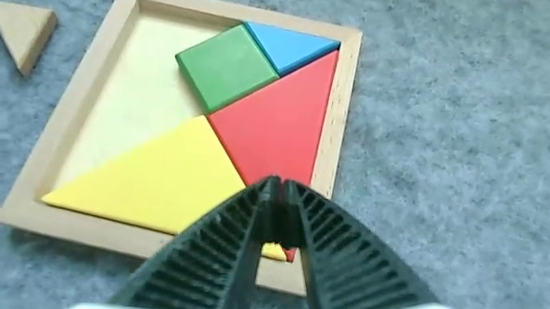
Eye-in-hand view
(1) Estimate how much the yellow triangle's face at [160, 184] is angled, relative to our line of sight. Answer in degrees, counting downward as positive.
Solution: -18
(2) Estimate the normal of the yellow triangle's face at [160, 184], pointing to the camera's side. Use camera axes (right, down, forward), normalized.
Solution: x=0.00, y=-0.36, z=-0.93
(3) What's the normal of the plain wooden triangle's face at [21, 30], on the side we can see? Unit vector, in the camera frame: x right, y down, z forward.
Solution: x=0.02, y=-0.36, z=-0.93
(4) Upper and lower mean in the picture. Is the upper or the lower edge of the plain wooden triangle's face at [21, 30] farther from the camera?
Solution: The upper edge
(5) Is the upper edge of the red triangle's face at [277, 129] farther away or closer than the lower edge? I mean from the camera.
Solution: Farther away
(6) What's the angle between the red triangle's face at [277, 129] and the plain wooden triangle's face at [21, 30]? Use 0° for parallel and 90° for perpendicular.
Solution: 1 deg
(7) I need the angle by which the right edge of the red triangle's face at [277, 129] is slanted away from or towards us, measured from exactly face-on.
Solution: Away from us by 1 deg
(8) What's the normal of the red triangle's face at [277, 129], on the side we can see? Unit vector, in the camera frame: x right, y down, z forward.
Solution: x=0.00, y=-0.35, z=-0.94
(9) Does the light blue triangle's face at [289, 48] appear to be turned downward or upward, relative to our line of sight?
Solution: Upward
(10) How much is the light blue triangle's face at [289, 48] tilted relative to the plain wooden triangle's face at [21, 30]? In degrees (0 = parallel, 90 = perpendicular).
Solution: 1 deg
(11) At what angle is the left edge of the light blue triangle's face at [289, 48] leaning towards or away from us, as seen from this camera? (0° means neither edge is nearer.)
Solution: Towards us by 3 deg
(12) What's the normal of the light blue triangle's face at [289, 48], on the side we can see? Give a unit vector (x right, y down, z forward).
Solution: x=0.01, y=-0.38, z=-0.92
